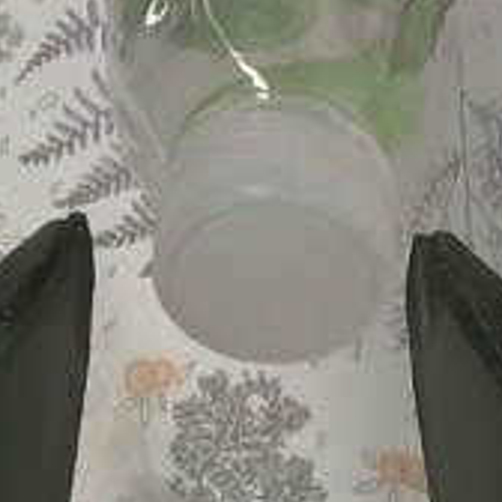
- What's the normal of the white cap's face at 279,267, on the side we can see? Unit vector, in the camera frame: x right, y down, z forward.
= [0.08, 0.54, -0.84]
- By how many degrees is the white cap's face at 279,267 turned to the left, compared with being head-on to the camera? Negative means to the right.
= -7
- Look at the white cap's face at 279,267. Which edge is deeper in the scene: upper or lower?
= The lower edge
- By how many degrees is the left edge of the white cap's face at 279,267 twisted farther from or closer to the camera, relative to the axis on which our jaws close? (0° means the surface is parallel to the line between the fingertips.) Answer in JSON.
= {"direction": "closer", "degrees": 6}
